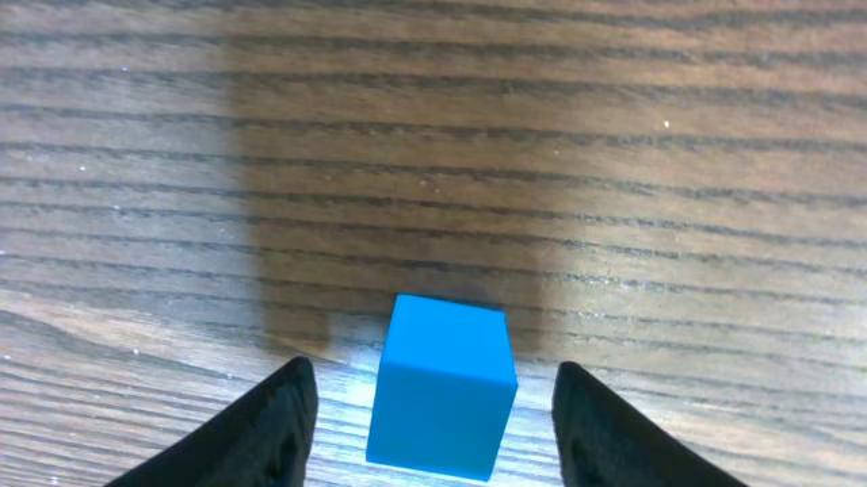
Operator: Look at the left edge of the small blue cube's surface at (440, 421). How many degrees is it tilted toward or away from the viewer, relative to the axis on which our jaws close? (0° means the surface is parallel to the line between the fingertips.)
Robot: away by 1°
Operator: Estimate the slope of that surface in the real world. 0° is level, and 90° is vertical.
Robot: 3°
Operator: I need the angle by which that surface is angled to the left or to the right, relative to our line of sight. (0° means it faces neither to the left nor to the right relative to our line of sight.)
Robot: left by 1°
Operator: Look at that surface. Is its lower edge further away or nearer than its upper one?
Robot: further away
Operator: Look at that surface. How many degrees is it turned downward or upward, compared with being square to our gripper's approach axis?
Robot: up by 12°
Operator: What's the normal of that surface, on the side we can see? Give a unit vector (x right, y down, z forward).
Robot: x=-0.03, y=0.27, z=-0.96
